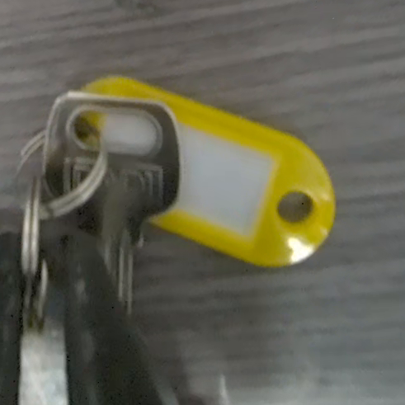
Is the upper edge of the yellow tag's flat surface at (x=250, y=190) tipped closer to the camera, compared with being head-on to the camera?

yes

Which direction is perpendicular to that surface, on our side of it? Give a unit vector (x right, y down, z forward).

(0.05, 0.38, -0.92)

